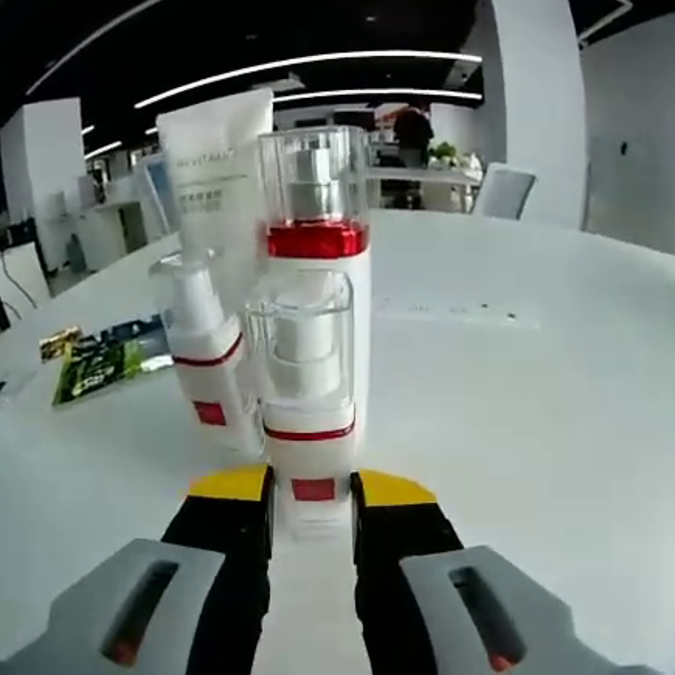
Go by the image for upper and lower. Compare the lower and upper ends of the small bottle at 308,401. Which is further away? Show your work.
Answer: Ends: upper 304,270; lower 313,531
Axis, lower to upper (right, down, forward): x=0.00, y=-0.92, z=-0.39
Result: Lower.
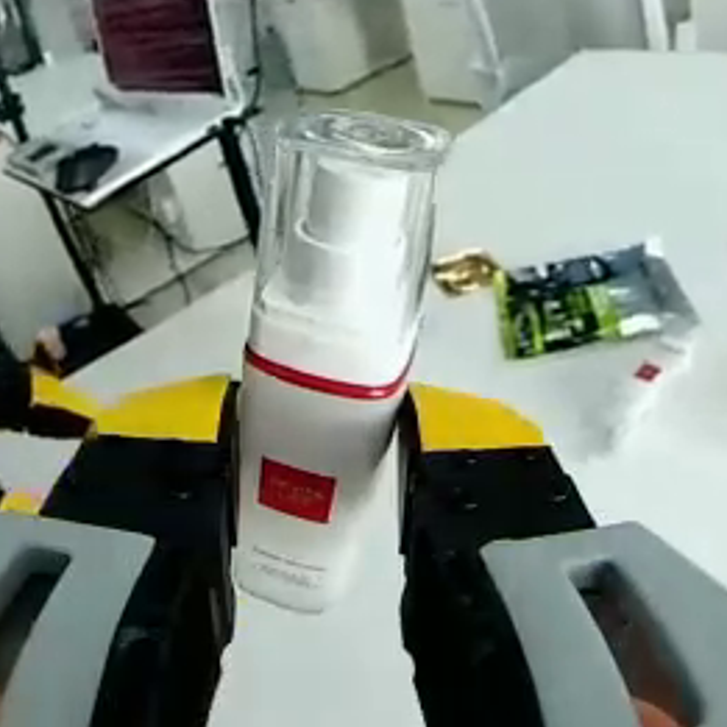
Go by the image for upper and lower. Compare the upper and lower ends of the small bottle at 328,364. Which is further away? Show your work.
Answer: Ends: upper 367,115; lower 283,608
Axis, lower to upper (right, down, forward): x=0.15, y=-0.82, z=-0.55
Result: Lower.
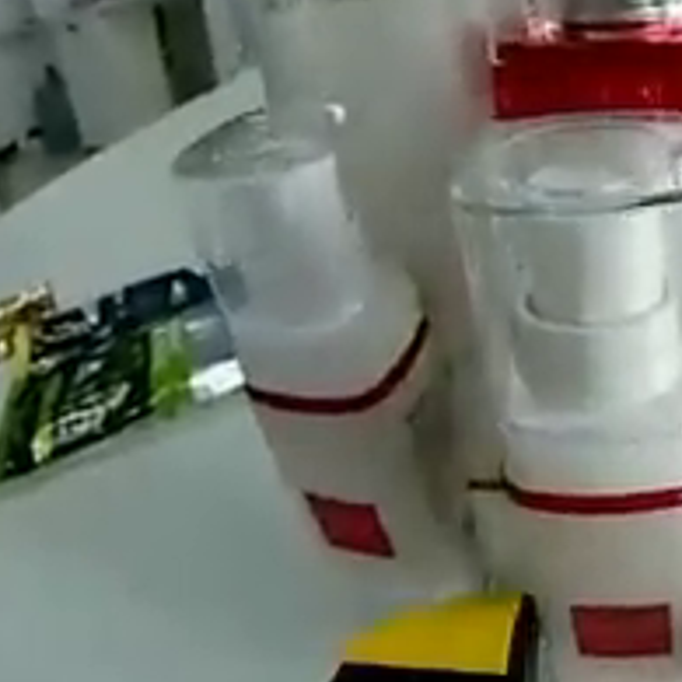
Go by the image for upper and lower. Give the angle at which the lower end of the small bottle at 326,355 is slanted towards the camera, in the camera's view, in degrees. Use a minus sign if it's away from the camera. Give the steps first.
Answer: Ends: lower 420,592; upper 255,111
Axis, upper to lower (right, down, forward): x=0.29, y=0.89, z=0.36
Result: -24
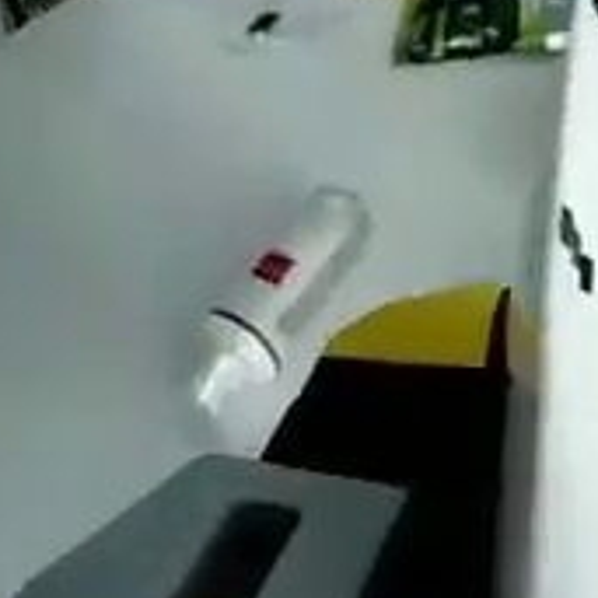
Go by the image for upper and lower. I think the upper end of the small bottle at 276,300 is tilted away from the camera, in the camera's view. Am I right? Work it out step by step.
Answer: Ends: upper 355,194; lower 199,406
Axis, lower to upper (right, down, forward): x=0.56, y=-0.77, z=0.32
Result: Yep.
